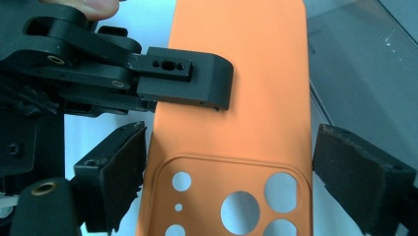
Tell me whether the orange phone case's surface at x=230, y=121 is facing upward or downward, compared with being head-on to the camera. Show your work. Normal (right, down, forward): (-0.01, -0.22, -0.97)
Result: Up.
